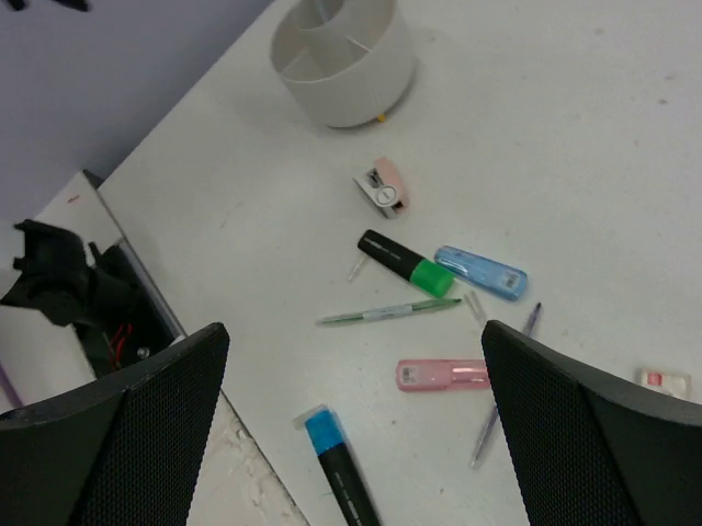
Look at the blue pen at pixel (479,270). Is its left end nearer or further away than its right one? further away
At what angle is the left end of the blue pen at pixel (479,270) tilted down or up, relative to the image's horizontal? up by 24 deg
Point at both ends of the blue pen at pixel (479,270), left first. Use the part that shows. (436,251) and (524,290)
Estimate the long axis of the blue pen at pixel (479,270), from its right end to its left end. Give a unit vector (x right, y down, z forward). (-0.72, -0.38, 0.58)
